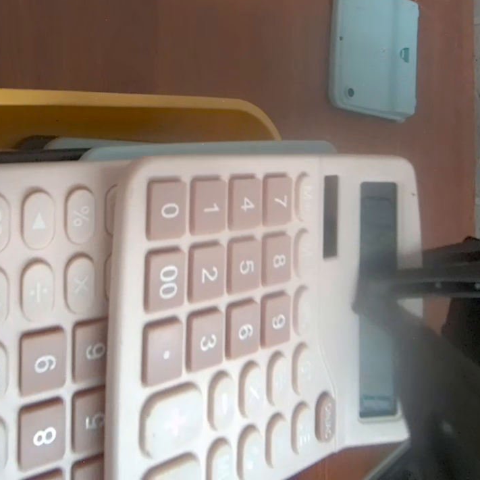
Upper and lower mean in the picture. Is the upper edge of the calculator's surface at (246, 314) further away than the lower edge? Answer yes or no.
no
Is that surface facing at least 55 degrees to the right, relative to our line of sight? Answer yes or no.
no
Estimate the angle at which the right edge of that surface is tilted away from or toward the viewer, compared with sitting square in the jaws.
38 degrees away
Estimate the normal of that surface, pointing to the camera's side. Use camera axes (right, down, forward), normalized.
[0.70, 0.18, -0.69]
